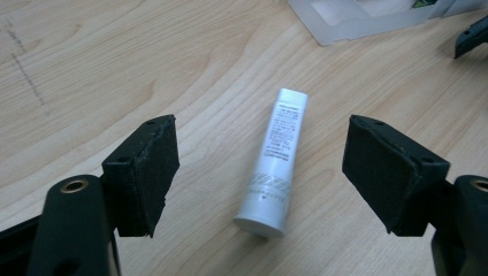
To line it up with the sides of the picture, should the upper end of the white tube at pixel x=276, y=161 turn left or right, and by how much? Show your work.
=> Ends: upper x=294, y=90; lower x=257, y=234
Result: Turn it 15 degrees left.
